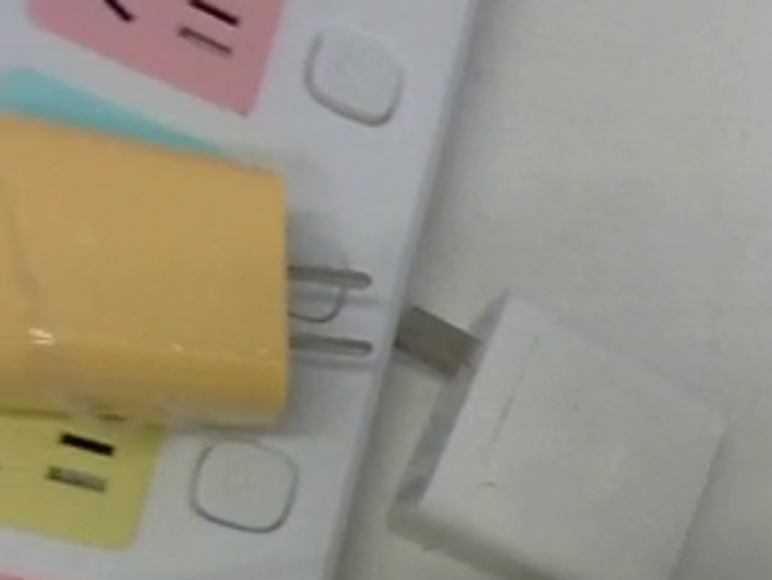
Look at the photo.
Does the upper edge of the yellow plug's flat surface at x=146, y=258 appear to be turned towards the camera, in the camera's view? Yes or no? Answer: No.
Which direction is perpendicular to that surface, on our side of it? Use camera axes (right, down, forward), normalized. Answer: x=0.25, y=-0.29, z=-0.93
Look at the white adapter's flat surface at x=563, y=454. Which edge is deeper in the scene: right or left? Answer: Right.
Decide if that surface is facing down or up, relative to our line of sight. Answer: Up.
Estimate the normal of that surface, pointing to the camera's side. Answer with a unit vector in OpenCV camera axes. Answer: x=0.25, y=-0.28, z=-0.93
